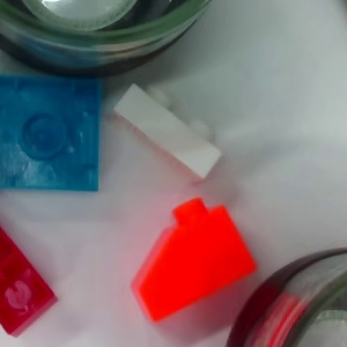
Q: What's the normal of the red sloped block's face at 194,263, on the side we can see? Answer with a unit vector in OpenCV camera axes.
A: [0.16, -0.10, -0.98]
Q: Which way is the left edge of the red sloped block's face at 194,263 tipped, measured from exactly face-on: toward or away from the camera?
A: Toward
